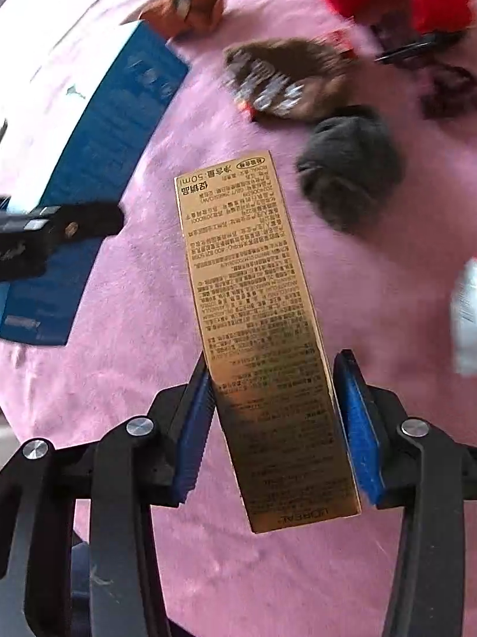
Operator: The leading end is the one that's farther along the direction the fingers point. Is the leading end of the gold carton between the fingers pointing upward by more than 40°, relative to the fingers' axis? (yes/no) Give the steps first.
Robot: Ends: upper (218, 160); lower (304, 529)
Axis, lower to upper (right, down, forward): [-0.21, -0.97, 0.12]
Fingers: [0.09, -0.38, 0.92]
Result: Yes
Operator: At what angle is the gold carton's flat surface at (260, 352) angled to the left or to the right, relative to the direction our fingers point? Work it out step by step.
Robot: Normal (right, down, forward): [-0.21, -0.08, -0.97]
Fingers: [0.09, -0.38, 0.92]
Result: To the left by 7°
